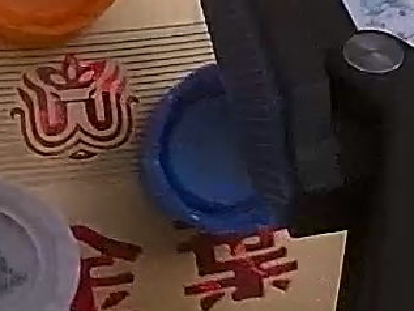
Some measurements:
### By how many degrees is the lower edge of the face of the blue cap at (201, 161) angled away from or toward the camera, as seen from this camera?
away from the camera by 2°

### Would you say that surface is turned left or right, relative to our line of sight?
right

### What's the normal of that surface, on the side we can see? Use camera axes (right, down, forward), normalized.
(0.50, 0.02, -0.86)

